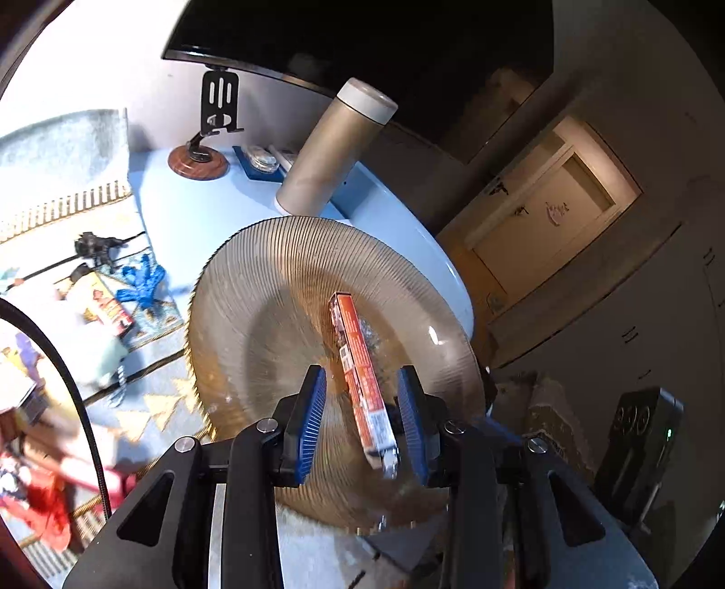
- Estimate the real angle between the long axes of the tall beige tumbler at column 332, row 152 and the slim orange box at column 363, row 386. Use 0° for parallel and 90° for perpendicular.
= 90 deg.
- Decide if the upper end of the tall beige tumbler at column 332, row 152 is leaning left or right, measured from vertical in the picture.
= Right.
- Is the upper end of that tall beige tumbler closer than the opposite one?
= Yes.
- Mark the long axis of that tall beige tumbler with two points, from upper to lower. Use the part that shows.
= column 379, row 91 and column 289, row 217
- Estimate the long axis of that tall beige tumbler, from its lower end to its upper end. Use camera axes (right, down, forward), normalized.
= [0.58, -0.56, -0.59]
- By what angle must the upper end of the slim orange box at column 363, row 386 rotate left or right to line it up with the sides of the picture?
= Turn it right by 15 deg.
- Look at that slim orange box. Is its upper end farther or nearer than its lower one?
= Farther.
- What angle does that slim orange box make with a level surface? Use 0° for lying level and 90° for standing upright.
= 1 deg.
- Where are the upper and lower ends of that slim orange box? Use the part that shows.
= column 339, row 291 and column 388, row 479
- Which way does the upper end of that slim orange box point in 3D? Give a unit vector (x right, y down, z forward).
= [-0.24, -0.82, 0.52]
